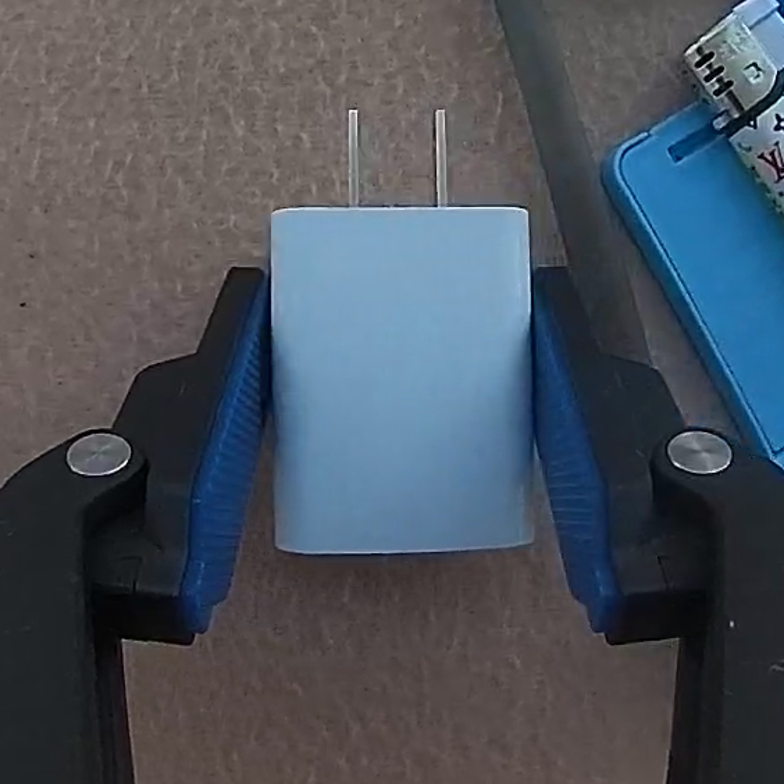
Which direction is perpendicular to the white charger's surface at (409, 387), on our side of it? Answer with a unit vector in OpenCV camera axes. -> (0.01, 0.09, -1.00)
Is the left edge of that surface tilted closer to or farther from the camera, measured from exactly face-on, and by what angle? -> Closer to the camera by 2 degrees
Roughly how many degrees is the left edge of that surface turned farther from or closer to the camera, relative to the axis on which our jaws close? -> 0 degrees
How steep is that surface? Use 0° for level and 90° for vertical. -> 6 degrees
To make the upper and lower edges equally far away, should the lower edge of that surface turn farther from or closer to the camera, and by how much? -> Turn it closer to the camera by 5 degrees
